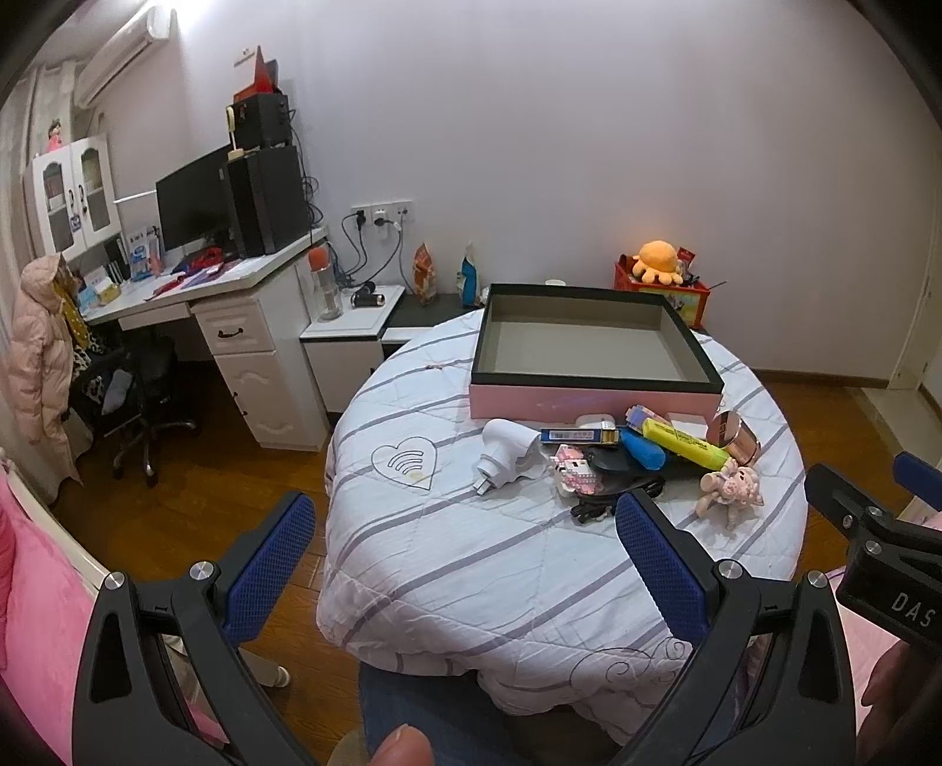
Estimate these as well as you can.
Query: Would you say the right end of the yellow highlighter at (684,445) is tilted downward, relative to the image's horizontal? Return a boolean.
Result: True
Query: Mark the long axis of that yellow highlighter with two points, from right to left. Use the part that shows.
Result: (726,465) and (642,425)
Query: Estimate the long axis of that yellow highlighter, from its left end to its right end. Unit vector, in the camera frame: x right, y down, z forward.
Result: x=0.91, y=0.40, z=-0.13
